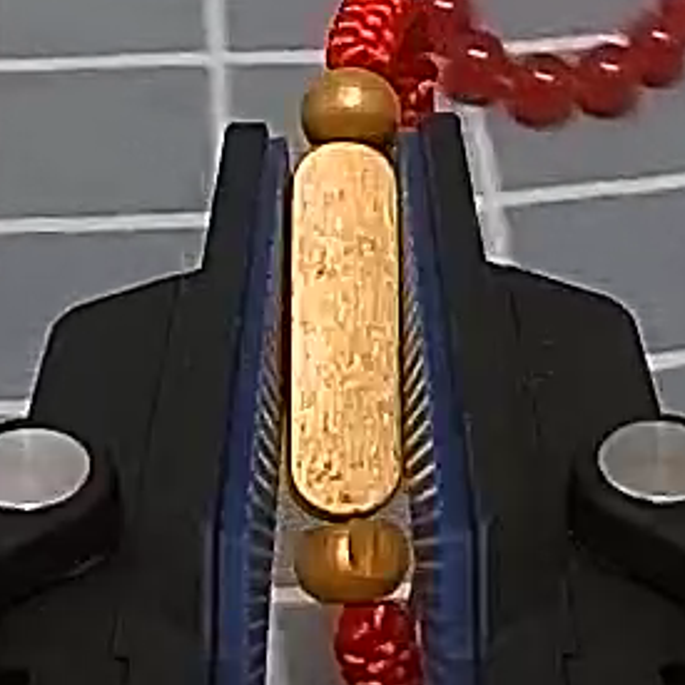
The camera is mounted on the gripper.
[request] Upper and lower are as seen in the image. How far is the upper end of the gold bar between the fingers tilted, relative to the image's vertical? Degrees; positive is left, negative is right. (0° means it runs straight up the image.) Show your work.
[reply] Ends: upper (343, 143); lower (345, 519)
Result: 0
